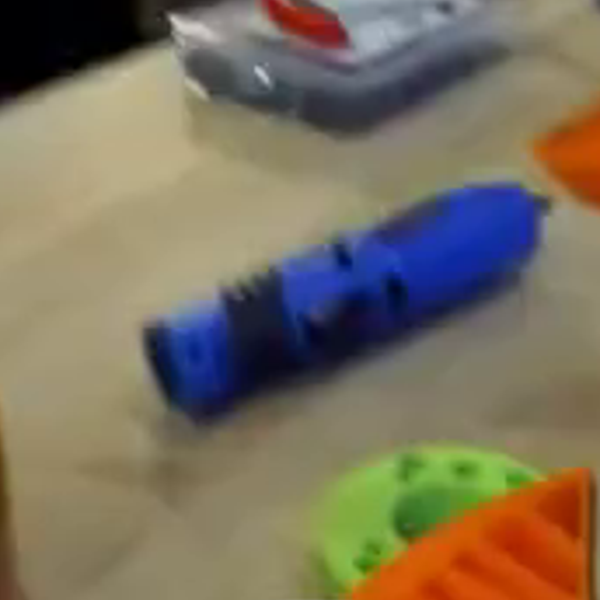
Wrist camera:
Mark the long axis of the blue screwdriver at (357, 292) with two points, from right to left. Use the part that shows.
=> (548, 205) and (158, 382)
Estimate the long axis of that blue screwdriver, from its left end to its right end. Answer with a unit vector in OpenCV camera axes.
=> (0.79, -0.37, 0.49)
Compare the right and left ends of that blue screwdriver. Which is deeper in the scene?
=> Right
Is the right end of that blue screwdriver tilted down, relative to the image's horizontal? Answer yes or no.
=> No
